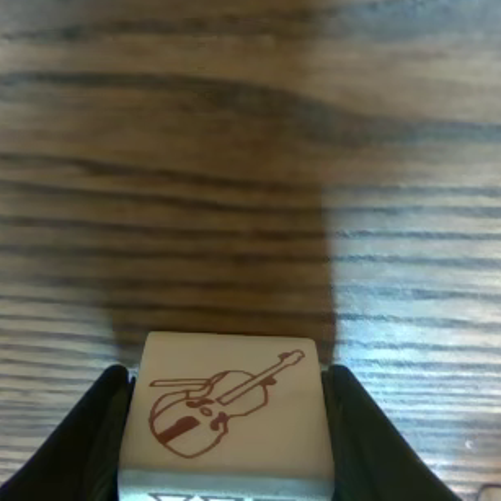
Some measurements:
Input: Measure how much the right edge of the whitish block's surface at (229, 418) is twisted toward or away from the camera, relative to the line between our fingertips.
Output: 0 deg
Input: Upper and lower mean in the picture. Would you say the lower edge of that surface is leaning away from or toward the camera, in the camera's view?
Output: toward
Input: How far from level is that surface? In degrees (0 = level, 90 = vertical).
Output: 84 deg
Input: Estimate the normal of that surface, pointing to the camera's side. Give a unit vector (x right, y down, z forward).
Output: [0.04, -0.81, -0.58]
